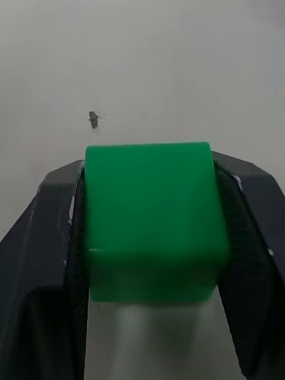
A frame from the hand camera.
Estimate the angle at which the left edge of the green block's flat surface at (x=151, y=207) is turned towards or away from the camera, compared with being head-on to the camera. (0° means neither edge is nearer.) 2 deg towards.
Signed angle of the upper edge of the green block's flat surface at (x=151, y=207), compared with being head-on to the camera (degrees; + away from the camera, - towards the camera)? 25
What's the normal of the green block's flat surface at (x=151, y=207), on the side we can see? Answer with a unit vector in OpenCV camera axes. (0.01, -0.47, -0.88)
